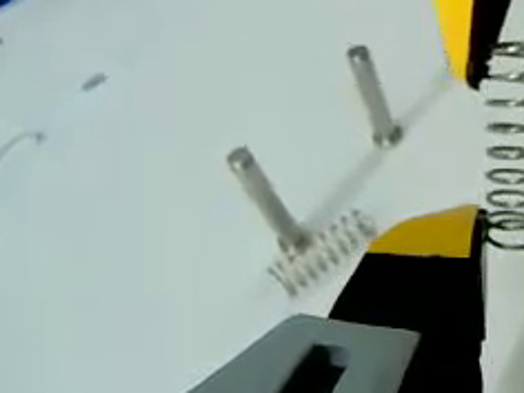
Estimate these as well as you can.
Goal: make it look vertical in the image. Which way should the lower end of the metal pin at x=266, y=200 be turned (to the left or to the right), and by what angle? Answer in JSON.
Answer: {"turn": "left", "degrees": 34}
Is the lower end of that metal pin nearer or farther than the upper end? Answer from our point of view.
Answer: farther
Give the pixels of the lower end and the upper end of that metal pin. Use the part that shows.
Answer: x=301, y=249 and x=234, y=149
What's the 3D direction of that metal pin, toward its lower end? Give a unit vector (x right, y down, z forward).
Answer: [0.43, 0.65, 0.63]
